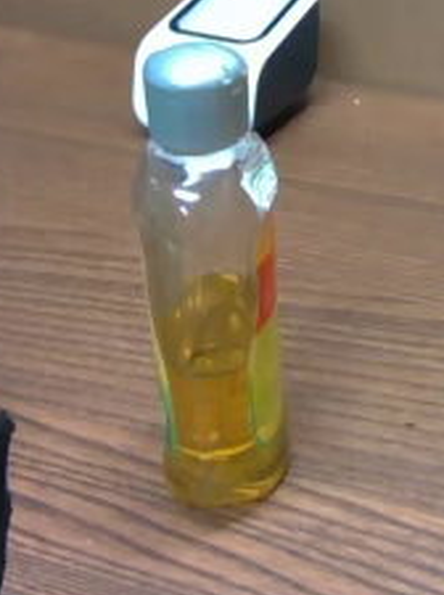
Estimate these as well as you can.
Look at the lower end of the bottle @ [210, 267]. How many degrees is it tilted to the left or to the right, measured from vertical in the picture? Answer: 5° right
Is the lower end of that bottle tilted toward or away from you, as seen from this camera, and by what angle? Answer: 29° away
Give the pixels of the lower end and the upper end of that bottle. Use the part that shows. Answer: [233, 503] and [189, 43]
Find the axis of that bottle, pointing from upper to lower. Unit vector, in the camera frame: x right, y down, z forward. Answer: (0.10, 0.87, 0.49)
